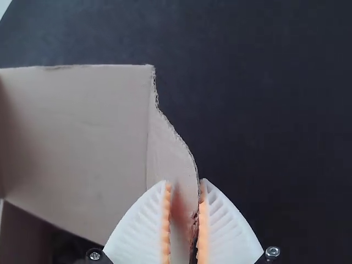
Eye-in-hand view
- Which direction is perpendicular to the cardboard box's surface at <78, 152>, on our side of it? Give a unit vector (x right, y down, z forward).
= [-0.36, 0.04, -0.93]
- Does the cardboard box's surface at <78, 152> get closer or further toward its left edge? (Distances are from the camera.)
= Further
